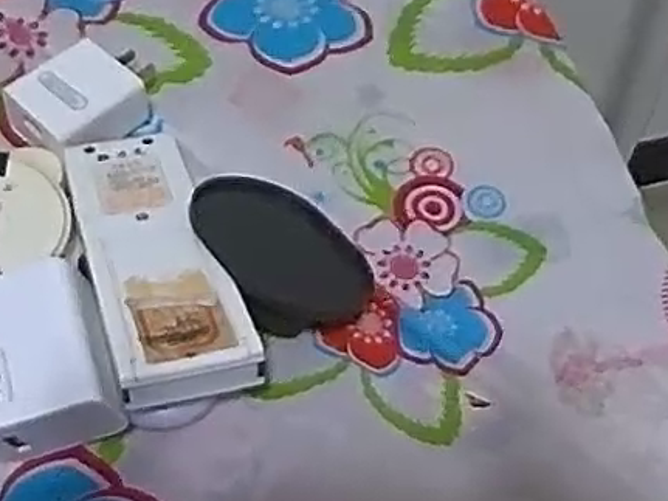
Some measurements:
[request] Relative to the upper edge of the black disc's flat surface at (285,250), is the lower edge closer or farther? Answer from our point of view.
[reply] Closer
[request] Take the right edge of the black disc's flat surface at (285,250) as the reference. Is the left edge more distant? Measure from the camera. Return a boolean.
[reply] False
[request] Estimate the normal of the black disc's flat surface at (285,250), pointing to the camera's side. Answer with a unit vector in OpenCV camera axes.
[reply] x=0.28, y=-0.73, z=-0.63
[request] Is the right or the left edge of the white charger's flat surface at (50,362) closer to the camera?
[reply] Right
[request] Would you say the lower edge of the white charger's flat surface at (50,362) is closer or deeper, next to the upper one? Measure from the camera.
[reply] Closer
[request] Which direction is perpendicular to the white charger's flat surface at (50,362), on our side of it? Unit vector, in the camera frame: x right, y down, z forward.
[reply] x=-0.19, y=-0.48, z=-0.86
